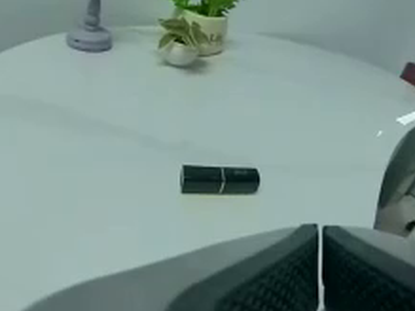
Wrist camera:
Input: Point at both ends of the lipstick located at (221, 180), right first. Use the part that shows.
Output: (260, 181) and (180, 179)
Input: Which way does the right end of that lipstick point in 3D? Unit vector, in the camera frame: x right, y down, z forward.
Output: (0.97, 0.07, 0.22)
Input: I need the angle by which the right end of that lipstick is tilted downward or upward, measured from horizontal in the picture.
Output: 2° down
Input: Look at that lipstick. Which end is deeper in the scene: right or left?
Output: right
